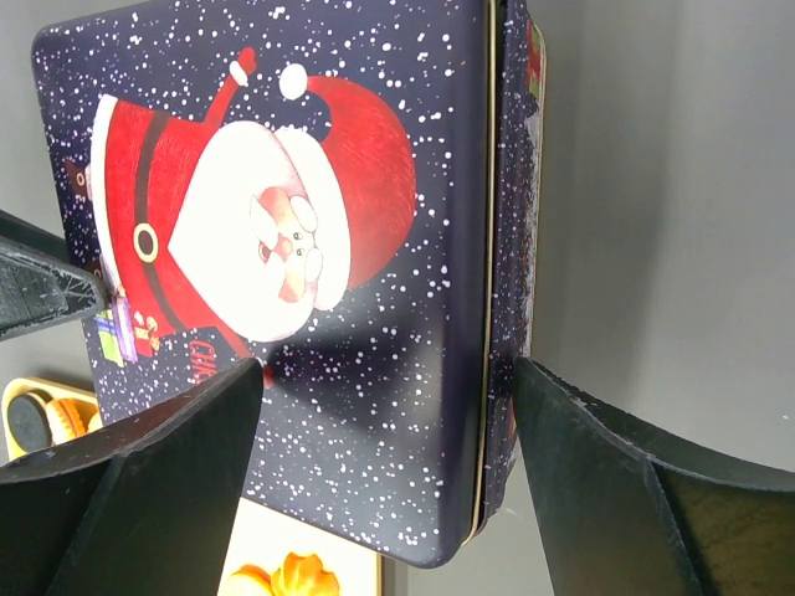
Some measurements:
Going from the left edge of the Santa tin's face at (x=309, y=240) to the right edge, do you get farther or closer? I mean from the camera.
Closer
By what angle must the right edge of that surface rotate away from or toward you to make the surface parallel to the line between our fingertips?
Turn it 27° away from me
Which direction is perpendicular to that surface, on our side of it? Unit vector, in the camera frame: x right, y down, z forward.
(-0.44, 0.17, -0.88)
